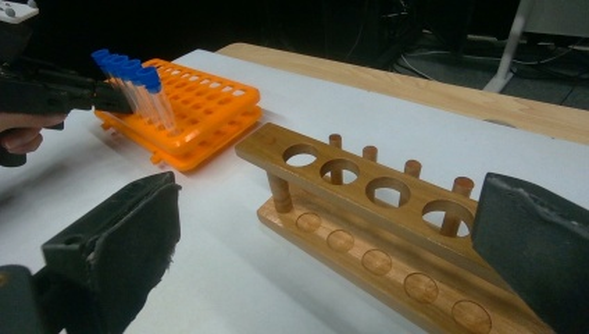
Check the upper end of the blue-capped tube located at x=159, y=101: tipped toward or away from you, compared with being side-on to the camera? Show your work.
Ends: upper x=145, y=67; lower x=173, y=133
Axis, lower to upper (right, down, forward): x=-0.03, y=-0.66, z=-0.75
Result: Toward me

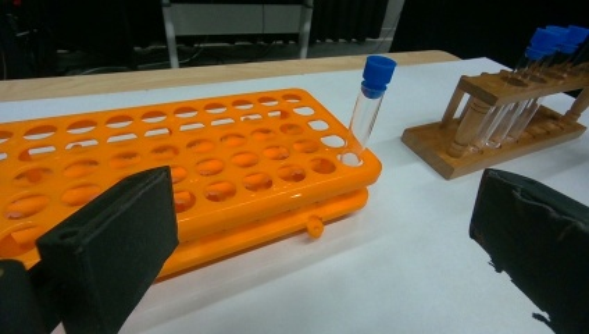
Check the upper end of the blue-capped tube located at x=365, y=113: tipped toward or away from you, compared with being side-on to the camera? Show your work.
Ends: upper x=384, y=56; lower x=348, y=165
Axis, lower to upper (right, down, forward): x=0.12, y=-0.72, z=-0.69
Result: Toward me

